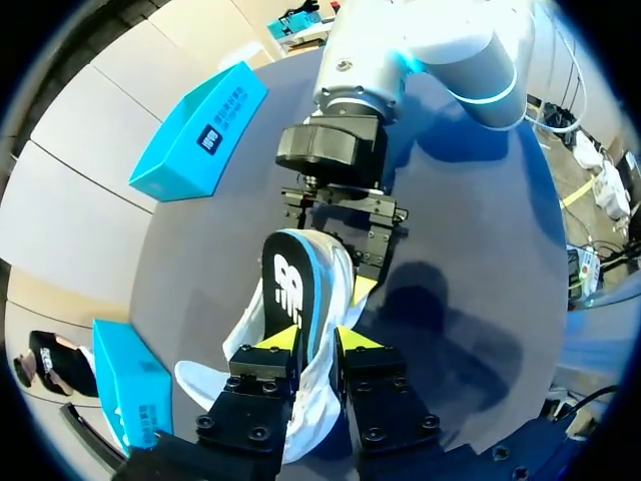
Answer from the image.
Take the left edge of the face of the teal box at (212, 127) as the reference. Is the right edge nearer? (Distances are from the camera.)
No
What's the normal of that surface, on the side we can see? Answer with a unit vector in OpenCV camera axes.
[0.91, 0.10, -0.41]
